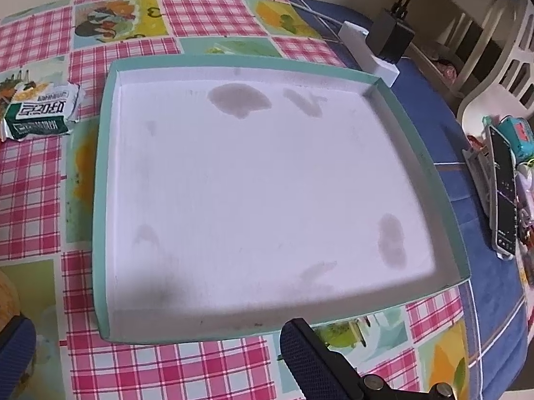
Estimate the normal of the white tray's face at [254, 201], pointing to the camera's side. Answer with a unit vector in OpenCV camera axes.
[0.28, -0.48, -0.83]
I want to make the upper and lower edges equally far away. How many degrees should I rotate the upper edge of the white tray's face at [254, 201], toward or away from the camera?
Turn it toward the camera by 29°.
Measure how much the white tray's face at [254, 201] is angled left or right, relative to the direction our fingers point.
Left by 4°.
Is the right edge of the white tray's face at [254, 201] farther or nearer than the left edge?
Farther.
